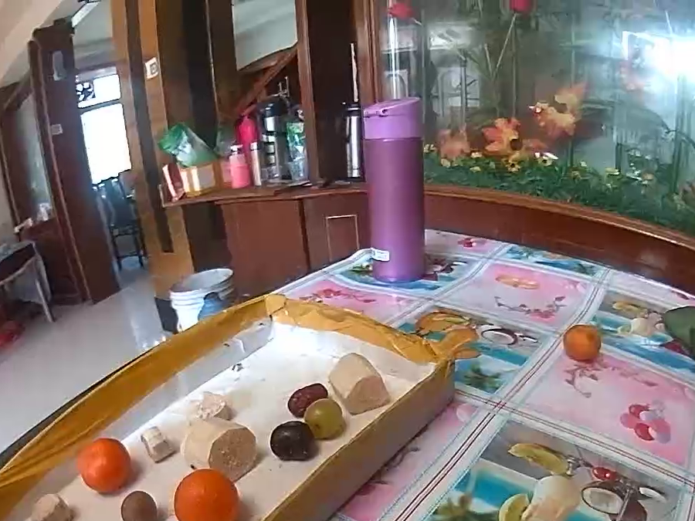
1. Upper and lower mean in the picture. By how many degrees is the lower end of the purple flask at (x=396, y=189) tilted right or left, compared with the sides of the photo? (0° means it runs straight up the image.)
right by 3 degrees
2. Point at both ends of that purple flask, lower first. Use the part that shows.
(x=401, y=281) and (x=390, y=98)
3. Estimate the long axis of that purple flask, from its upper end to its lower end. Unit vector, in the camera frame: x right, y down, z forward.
x=0.10, y=0.96, z=0.25
